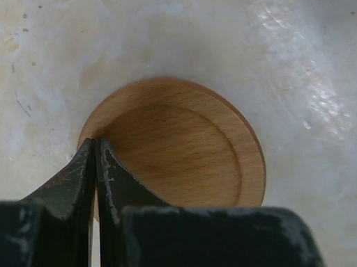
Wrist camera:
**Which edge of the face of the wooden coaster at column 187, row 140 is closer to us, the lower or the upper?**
Upper.

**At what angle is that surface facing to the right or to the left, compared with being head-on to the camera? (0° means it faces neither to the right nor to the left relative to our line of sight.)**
4° left.

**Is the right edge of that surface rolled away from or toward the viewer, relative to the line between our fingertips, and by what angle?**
19° toward.

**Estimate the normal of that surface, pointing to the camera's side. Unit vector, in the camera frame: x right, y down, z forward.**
[-0.09, 0.29, -0.95]

